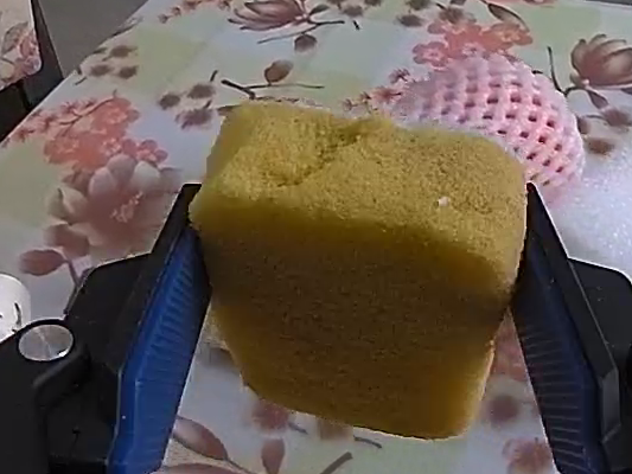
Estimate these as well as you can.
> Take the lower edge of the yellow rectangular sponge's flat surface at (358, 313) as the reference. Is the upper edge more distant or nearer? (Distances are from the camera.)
Nearer
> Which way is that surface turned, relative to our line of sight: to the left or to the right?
To the left
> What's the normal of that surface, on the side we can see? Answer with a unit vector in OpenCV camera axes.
x=-0.27, y=0.75, z=-0.60
